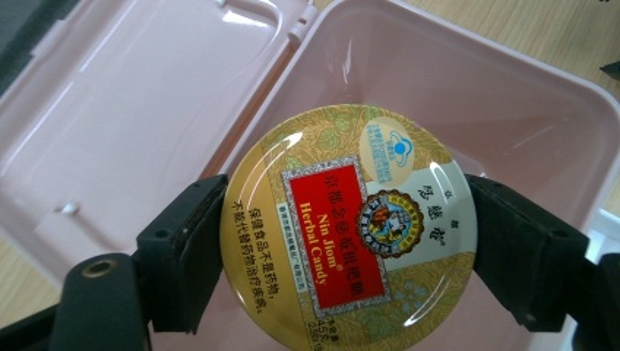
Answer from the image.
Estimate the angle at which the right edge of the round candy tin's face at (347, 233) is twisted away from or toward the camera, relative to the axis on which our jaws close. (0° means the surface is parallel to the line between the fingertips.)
0 deg
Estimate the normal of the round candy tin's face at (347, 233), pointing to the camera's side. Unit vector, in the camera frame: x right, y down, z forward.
[-0.01, -0.04, -1.00]
